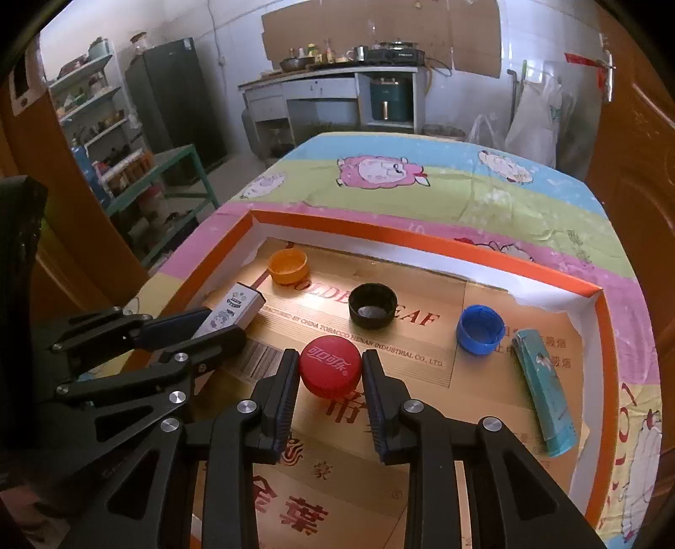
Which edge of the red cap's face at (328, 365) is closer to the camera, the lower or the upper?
lower
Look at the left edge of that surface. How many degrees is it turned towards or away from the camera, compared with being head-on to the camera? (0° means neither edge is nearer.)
away by 4 degrees
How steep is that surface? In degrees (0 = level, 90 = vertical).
5 degrees
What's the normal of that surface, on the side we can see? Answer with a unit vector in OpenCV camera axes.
[-0.03, -0.68, -0.73]
